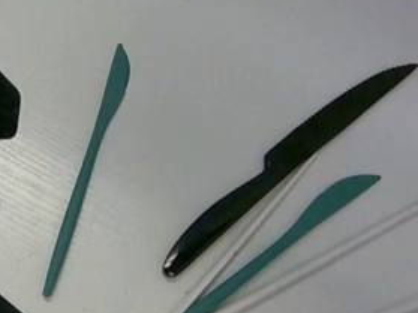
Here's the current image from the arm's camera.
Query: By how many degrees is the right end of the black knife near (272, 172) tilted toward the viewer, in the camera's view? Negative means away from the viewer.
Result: -29
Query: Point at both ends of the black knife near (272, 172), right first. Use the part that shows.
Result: (404, 56) and (161, 270)
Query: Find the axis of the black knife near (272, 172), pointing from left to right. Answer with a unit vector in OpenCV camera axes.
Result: x=0.66, y=-0.62, z=0.42
